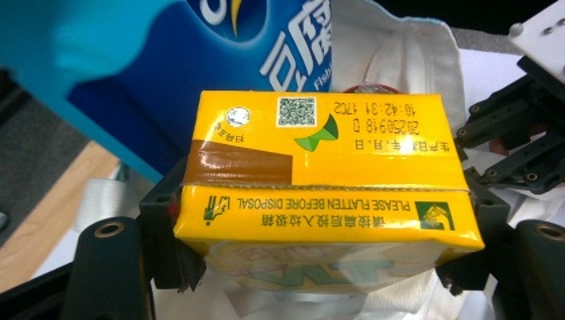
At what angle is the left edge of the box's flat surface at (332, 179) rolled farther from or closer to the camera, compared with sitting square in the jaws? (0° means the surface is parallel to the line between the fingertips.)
1° farther
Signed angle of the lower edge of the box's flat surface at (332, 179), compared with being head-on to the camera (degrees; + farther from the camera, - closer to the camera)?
-23
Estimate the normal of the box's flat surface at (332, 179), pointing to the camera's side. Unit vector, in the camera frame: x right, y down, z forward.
x=-0.02, y=-0.44, z=-0.90
